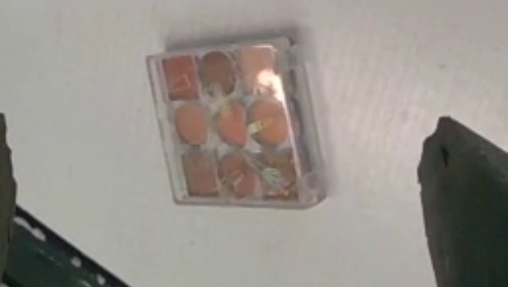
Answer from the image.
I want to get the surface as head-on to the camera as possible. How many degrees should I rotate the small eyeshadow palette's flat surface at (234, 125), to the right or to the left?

Turn it right by 39 deg

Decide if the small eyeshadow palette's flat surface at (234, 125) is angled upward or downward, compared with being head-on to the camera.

Down

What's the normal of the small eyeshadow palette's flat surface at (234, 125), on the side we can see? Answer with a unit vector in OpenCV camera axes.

(-0.60, 0.26, -0.76)

